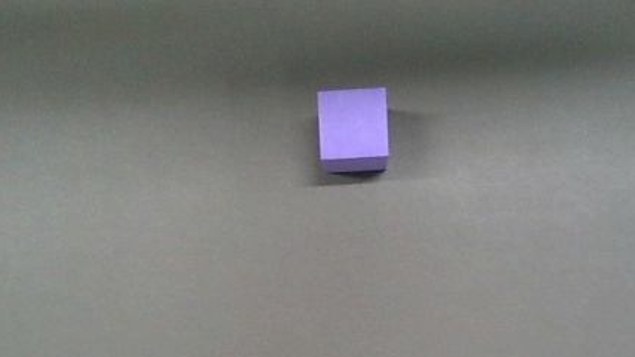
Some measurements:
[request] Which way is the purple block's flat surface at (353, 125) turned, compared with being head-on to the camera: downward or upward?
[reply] Upward
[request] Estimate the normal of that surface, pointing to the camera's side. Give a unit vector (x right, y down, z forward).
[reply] [-0.10, -0.17, -0.98]
